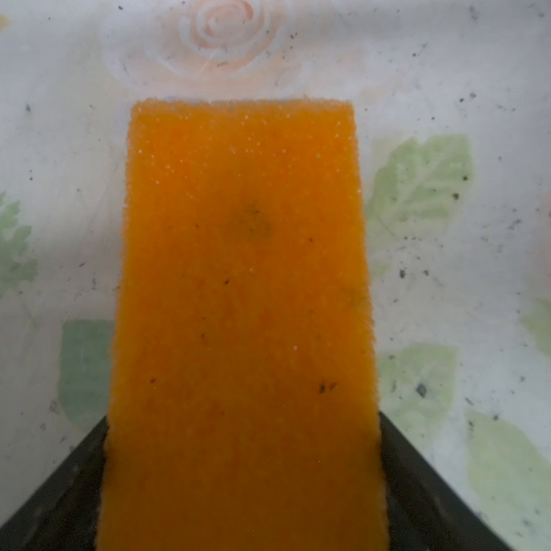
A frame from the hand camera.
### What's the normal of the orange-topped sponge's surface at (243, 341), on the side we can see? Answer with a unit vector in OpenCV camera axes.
[0.11, -0.17, -0.98]

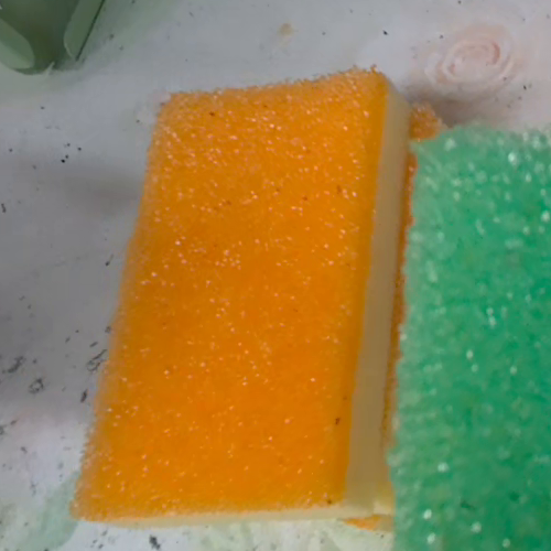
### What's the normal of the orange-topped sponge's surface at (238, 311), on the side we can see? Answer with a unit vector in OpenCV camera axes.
[-0.54, -0.40, -0.74]

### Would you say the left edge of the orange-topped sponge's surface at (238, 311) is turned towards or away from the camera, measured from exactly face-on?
away

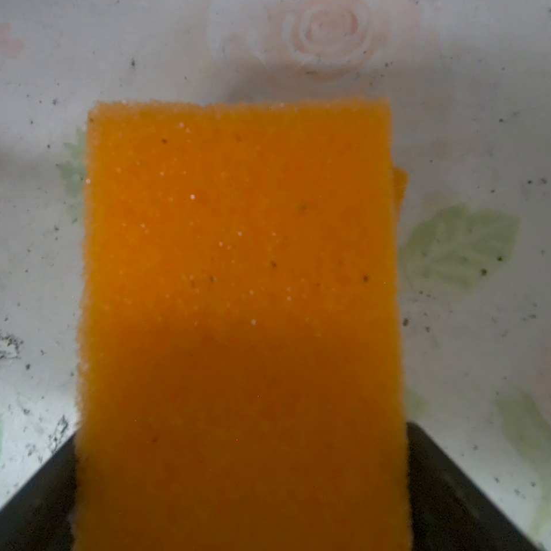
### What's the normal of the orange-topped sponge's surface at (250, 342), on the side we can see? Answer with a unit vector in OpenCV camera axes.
[0.01, 0.01, -1.00]

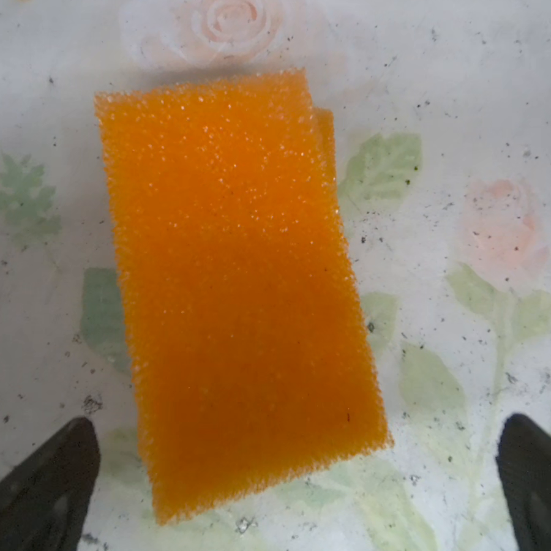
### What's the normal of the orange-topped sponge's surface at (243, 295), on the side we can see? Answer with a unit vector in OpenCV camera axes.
[0.10, -0.08, -0.99]

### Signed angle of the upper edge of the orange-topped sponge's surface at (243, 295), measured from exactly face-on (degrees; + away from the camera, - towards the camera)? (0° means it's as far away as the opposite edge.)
2

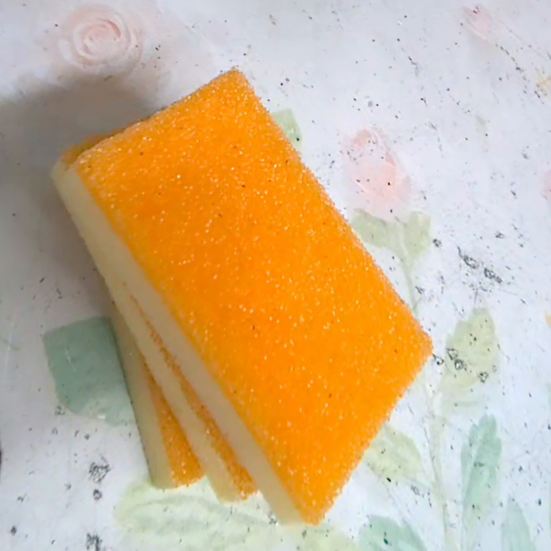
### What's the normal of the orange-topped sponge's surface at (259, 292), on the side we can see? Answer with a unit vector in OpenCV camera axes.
[0.48, -0.25, -0.84]

